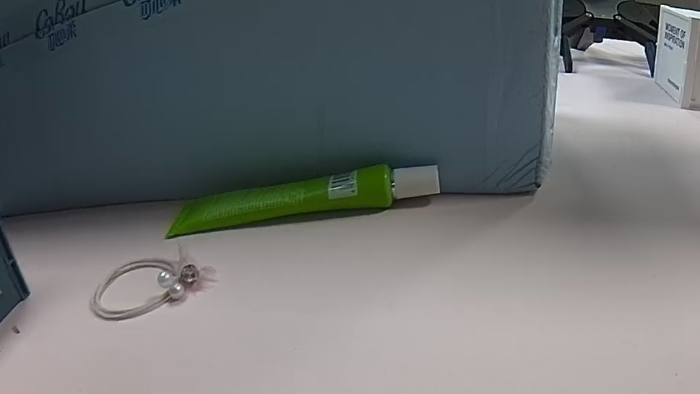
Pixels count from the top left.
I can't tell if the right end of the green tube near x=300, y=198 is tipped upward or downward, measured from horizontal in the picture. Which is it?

Up

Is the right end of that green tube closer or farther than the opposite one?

Closer

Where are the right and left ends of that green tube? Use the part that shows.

x=438, y=179 and x=164, y=223

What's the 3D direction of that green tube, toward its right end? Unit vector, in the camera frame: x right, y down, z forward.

(0.98, -0.13, -0.18)

